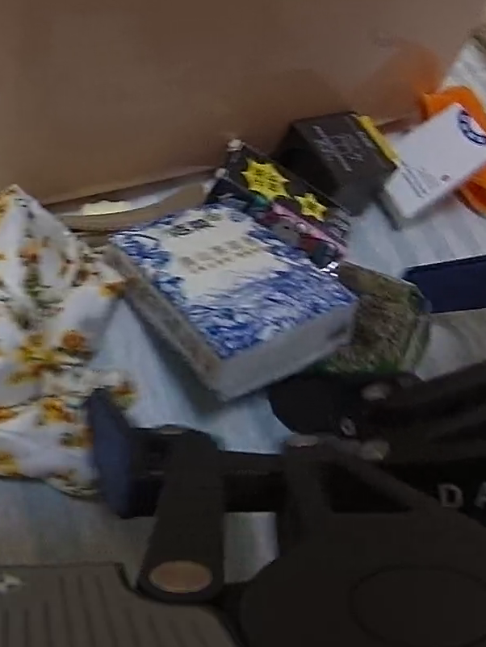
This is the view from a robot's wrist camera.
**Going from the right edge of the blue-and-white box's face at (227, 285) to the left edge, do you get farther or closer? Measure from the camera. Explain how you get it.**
Normal (right, down, forward): x=0.13, y=-0.74, z=-0.66
Result: closer

